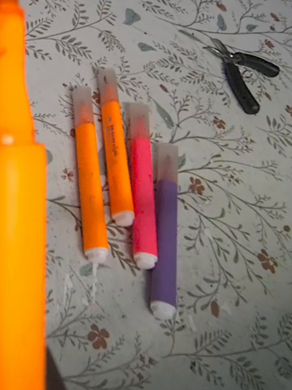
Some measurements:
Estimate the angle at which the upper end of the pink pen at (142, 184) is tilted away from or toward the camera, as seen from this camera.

34° away

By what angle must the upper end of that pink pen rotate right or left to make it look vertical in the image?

turn it 3° right

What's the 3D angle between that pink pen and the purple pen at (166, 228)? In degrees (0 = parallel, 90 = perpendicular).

8°

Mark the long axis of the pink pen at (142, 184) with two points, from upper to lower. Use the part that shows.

(137, 102) and (147, 269)

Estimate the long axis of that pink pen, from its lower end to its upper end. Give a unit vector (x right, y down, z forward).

(-0.03, -0.85, 0.53)

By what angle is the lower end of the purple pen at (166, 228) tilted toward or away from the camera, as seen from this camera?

34° toward

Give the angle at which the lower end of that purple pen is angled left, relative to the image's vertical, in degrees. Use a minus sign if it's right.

1

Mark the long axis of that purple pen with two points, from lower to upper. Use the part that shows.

(164, 320) and (167, 143)

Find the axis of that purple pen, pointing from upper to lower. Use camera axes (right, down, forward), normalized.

(-0.07, 0.80, -0.60)

